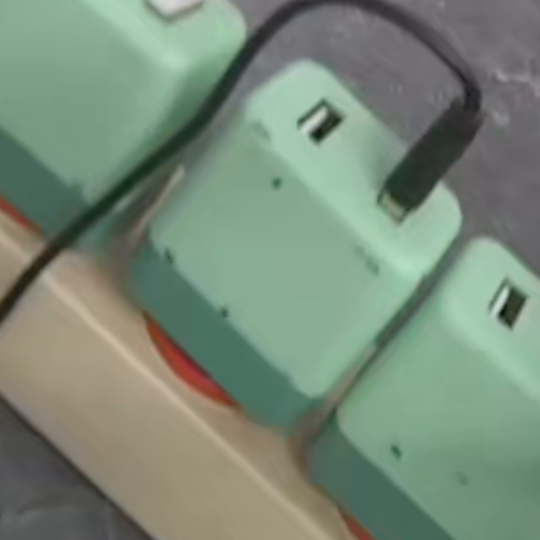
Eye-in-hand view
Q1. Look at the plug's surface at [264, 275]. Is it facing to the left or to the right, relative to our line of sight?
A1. To the left

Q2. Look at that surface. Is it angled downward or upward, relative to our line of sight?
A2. Downward

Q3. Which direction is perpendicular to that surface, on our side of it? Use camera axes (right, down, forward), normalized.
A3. x=-0.47, y=0.45, z=-0.76

